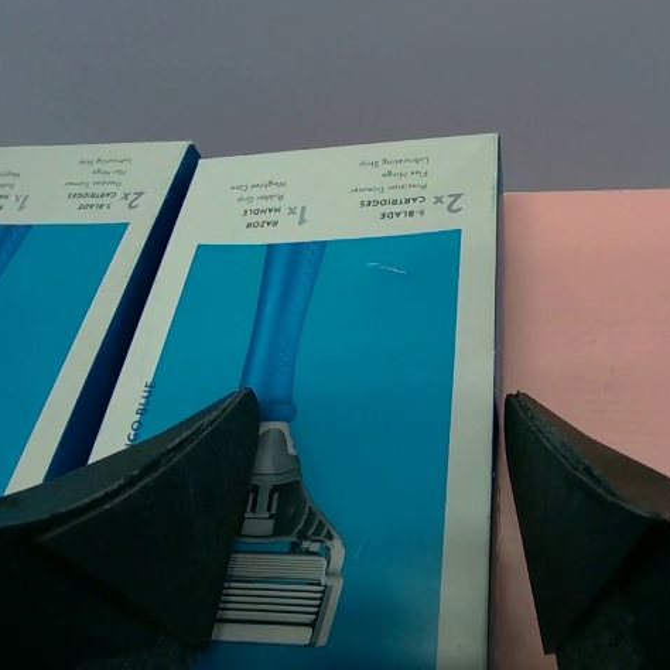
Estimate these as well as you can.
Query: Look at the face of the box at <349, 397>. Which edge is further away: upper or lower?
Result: the upper edge
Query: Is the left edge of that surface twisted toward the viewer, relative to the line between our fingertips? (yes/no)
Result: no
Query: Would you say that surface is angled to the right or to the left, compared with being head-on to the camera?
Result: to the left
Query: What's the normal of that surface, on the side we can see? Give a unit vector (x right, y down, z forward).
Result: x=-0.29, y=-0.48, z=-0.83
